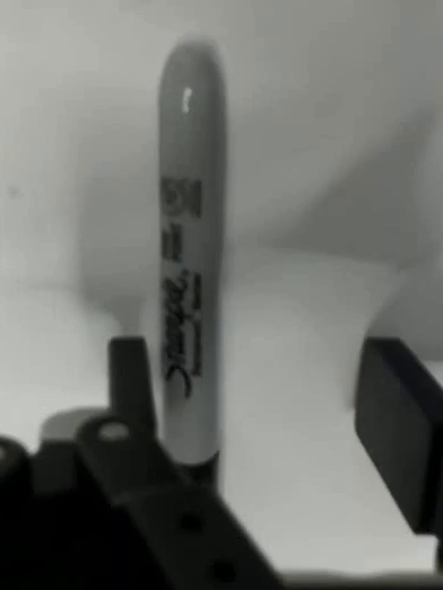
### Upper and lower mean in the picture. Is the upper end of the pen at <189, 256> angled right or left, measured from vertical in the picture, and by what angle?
0 deg

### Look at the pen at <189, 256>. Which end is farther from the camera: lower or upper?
the lower end

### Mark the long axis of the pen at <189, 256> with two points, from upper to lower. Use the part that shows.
<191, 42> and <188, 465>

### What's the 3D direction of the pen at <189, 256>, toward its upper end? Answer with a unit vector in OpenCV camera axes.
x=0.02, y=-0.89, z=-0.45

